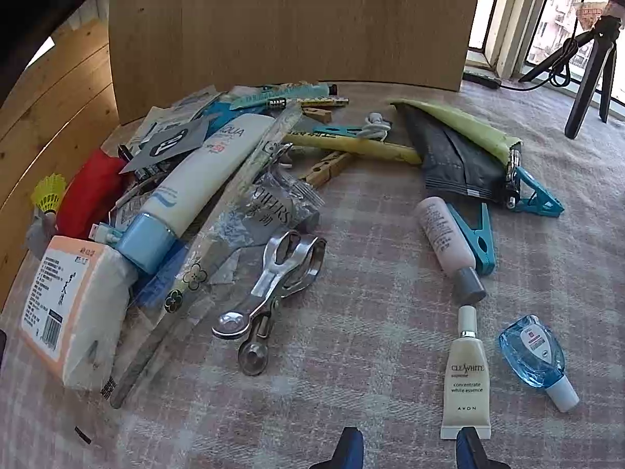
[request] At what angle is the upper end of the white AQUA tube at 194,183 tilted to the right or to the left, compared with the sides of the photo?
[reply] 40 degrees right
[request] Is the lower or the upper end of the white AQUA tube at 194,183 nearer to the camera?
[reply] lower
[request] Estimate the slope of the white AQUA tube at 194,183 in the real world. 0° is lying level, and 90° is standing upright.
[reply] 5 degrees
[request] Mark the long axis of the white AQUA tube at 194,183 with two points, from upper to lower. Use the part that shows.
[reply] 265,110 and 136,266
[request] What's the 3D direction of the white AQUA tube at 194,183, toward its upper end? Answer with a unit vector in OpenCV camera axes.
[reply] (0.47, -0.76, 0.45)
